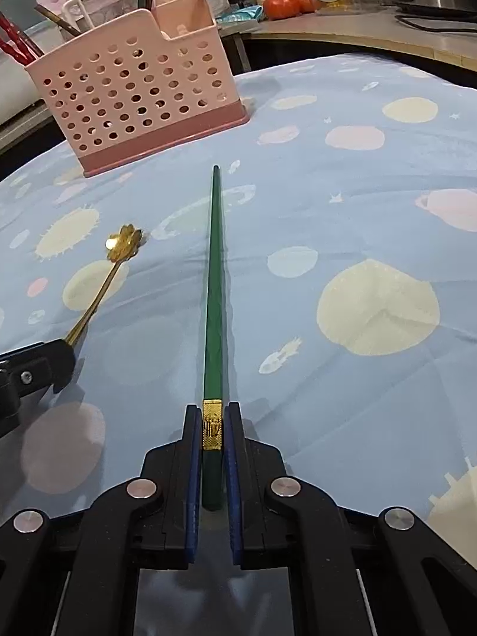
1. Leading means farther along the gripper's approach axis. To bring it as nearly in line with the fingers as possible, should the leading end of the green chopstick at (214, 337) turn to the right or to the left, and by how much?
Turn it left by 1 degree.
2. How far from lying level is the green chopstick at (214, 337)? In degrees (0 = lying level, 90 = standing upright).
3 degrees.
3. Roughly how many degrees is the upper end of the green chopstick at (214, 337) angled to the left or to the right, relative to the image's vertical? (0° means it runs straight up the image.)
Right by 1 degree.
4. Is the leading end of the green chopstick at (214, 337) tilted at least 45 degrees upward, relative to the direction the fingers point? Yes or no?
No.
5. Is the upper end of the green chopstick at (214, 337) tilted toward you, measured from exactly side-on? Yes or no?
No.
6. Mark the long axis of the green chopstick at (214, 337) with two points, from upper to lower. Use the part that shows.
(216, 165) and (212, 510)
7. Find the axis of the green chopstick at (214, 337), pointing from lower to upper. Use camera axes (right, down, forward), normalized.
(-0.03, -0.73, 0.69)
